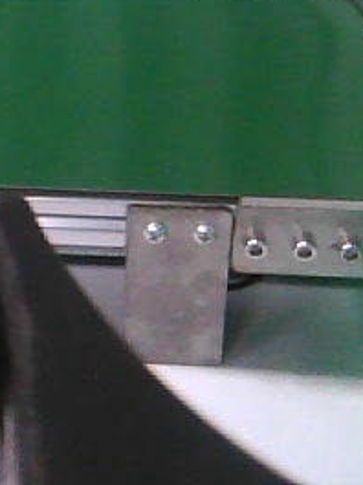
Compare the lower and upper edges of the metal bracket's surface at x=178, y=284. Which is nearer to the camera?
the upper edge
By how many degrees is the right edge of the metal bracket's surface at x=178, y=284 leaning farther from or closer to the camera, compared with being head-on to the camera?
farther from the camera by 5 degrees
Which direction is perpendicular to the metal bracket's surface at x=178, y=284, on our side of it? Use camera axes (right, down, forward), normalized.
(0.07, 0.65, -0.76)
